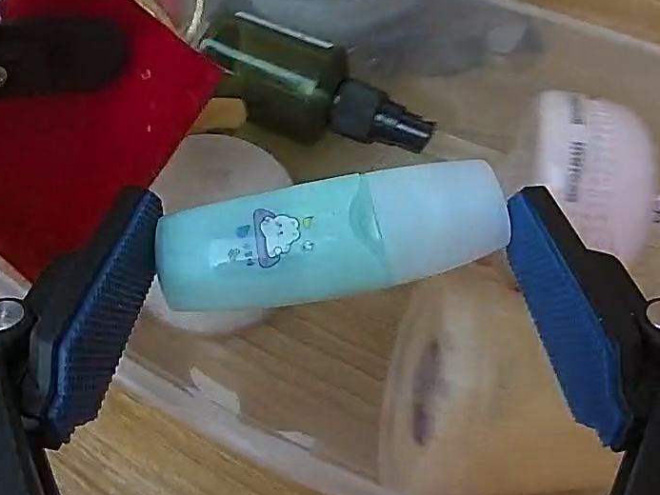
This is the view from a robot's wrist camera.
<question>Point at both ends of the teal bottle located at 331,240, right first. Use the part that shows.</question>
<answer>506,197 and 154,272</answer>
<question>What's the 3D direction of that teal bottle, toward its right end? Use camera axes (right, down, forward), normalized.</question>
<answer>[0.97, -0.21, 0.07]</answer>
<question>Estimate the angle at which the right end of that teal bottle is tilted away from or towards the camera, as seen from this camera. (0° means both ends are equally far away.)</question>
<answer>Away by 5°</answer>
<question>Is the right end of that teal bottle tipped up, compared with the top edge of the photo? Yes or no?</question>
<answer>Yes</answer>
